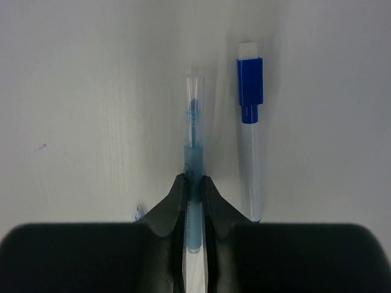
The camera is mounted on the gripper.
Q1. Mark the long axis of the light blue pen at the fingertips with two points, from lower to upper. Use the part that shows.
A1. (194, 253) and (194, 74)

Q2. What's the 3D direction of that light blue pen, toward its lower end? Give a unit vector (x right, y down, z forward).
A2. (0.00, 0.98, 0.18)

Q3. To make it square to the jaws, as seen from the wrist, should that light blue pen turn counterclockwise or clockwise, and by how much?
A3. Turn it counterclockwise by 1 degree

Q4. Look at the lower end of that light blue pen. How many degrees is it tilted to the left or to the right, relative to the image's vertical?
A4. 0 degrees

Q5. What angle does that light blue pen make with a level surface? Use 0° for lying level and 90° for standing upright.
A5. 12 degrees

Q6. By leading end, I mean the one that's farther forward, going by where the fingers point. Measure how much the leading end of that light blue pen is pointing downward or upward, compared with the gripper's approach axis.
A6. Upward by 51 degrees

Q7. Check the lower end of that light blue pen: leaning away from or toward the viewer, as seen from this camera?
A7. Away from the viewer

